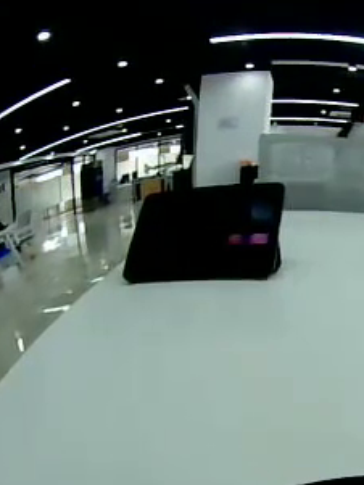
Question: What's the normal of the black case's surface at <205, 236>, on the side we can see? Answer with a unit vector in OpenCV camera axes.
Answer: (-0.40, -0.39, -0.83)

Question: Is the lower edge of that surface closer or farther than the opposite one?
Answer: closer

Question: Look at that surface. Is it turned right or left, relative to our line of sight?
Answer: left

